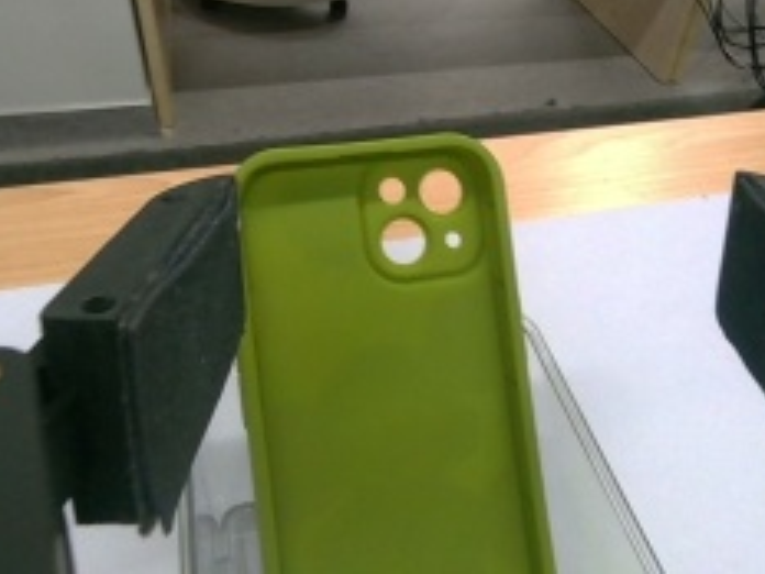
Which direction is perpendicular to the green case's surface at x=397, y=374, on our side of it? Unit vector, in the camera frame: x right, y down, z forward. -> [0.15, 0.05, -0.99]
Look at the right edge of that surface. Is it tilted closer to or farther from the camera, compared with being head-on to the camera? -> Farther.
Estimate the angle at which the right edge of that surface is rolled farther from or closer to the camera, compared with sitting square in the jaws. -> Farther by 11 degrees.
